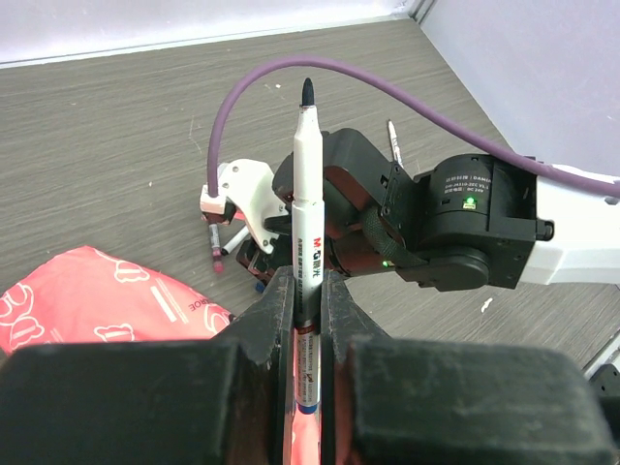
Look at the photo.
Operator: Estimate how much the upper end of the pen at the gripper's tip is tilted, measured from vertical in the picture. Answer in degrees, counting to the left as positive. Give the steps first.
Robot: Ends: upper (308, 78); lower (307, 414)
Result: 0
